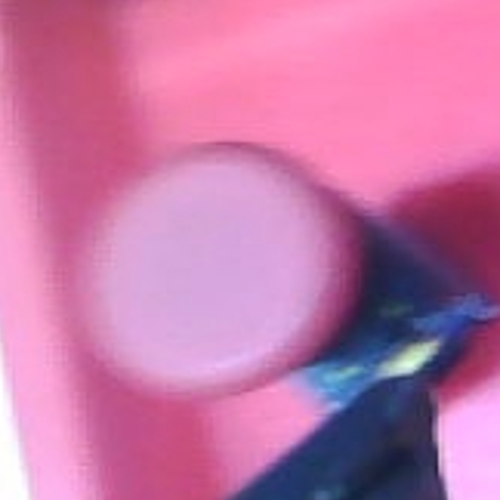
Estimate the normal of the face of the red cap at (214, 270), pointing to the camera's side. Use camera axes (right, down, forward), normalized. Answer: x=-0.37, y=-0.11, z=-0.92
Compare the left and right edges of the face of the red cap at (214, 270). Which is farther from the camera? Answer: the left edge
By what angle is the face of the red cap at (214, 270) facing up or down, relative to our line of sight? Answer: 6 degrees up
